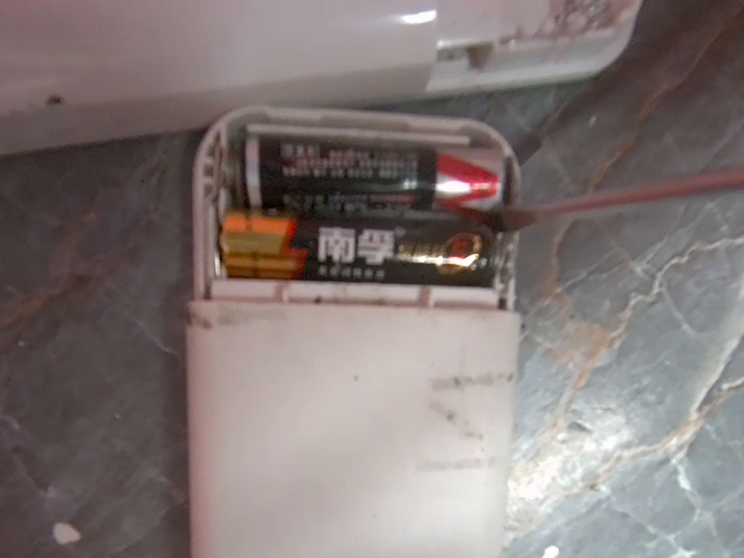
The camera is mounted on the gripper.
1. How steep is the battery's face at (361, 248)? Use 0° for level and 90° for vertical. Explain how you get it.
Normal (right, down, forward): [0.11, -0.17, -0.98]
Up: [0.11, -0.13, -0.99]
Result: 2 degrees
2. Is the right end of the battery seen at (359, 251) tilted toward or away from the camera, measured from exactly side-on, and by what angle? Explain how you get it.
Ends: right (501, 255); left (220, 246)
Axis, left to right (right, down, forward): [0.99, 0.03, 0.10]
Result: 5 degrees away
